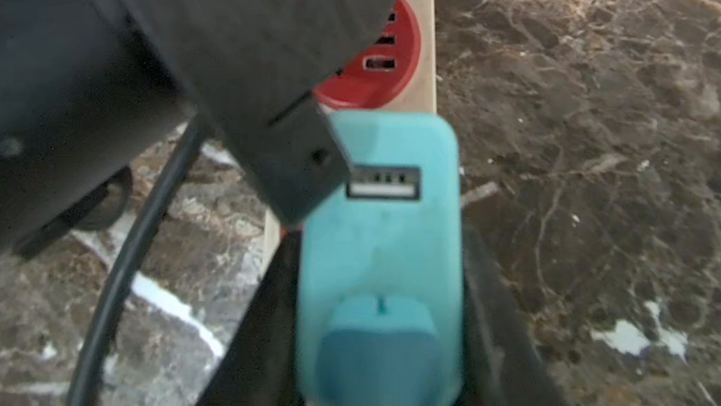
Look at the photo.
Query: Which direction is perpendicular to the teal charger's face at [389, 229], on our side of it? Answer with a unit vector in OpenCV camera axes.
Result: x=-0.03, y=0.09, z=-1.00
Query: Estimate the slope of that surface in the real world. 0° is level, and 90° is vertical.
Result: 6°
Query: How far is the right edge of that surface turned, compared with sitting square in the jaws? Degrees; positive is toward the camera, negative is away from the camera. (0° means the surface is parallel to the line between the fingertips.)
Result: 0
